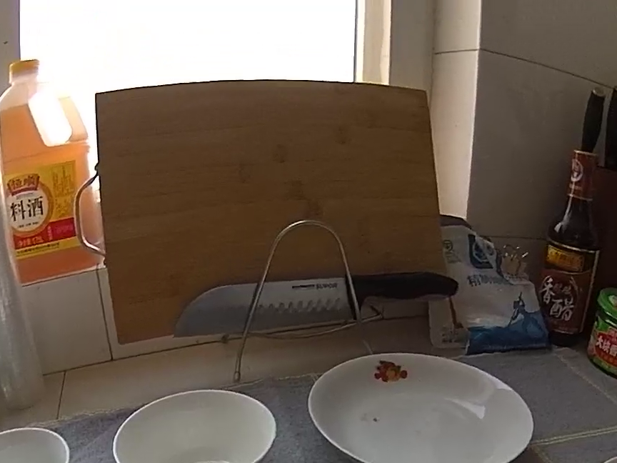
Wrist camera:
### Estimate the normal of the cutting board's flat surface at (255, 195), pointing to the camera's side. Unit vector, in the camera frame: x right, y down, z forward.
x=0.34, y=-0.12, z=-0.93

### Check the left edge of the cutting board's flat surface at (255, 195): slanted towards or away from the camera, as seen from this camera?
Towards

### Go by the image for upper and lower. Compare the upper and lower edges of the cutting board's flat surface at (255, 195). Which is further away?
Upper

